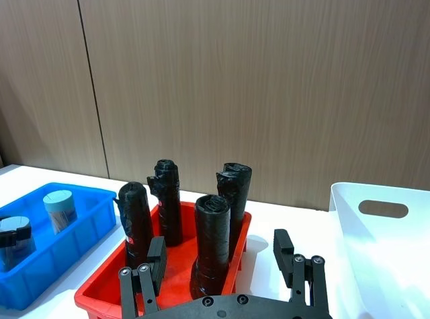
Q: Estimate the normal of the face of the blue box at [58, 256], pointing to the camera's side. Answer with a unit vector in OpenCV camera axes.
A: x=0.96, y=0.18, z=-0.23
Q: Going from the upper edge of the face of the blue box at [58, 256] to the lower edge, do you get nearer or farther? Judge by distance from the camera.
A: Farther.
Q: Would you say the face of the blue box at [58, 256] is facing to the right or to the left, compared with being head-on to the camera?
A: Right.
